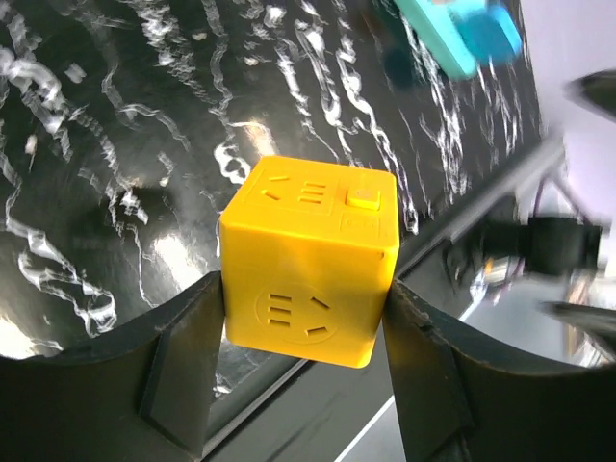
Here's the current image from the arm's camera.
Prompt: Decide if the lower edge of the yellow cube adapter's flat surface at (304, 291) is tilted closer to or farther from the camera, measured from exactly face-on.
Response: Farther.

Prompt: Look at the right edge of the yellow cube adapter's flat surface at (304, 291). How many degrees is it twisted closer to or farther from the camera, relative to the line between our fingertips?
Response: Closer by 7 degrees.

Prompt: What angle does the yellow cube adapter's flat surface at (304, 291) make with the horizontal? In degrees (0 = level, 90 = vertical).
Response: 49 degrees.

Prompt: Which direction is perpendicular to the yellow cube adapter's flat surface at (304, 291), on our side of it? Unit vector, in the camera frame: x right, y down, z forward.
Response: x=-0.13, y=0.50, z=-0.86

